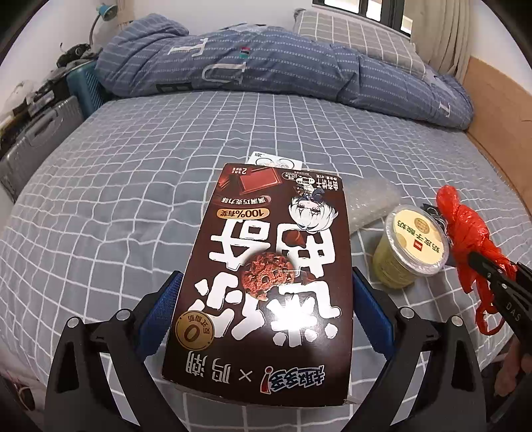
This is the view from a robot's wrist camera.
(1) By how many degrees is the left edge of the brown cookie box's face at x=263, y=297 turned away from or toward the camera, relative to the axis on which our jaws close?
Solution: Away from the camera by 1 degree
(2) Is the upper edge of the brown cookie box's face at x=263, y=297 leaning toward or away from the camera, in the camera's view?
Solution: Away from the camera
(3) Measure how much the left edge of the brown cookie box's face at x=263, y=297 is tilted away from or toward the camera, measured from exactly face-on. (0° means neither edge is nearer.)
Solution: 0 degrees
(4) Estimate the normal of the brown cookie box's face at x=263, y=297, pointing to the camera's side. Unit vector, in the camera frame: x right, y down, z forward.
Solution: [0.01, -0.60, -0.80]
